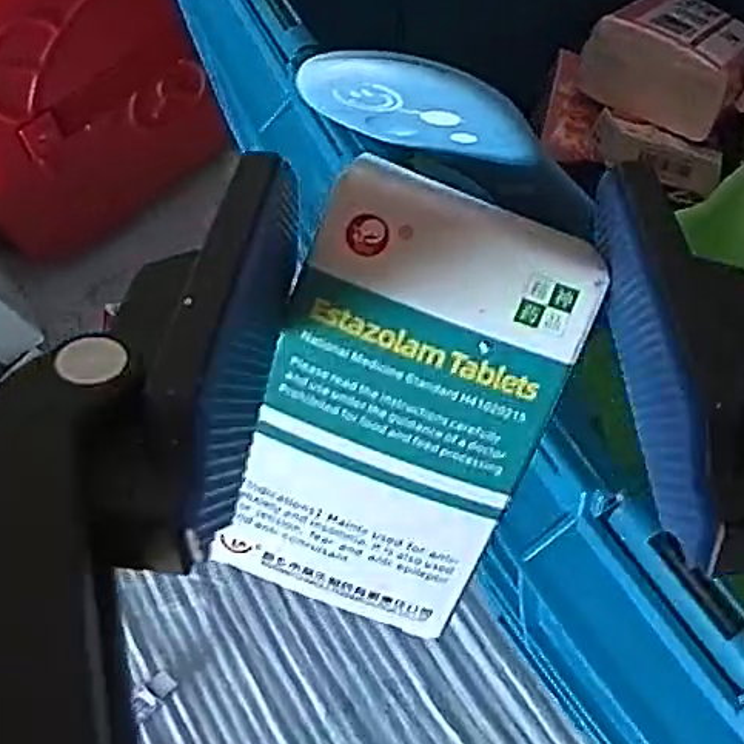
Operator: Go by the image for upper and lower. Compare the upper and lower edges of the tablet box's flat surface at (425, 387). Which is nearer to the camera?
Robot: Upper
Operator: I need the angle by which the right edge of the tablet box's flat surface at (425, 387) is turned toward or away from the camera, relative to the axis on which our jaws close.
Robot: 4 degrees toward
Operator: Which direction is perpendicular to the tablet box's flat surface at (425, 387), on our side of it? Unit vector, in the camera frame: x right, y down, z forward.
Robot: x=-0.12, y=0.25, z=-0.96
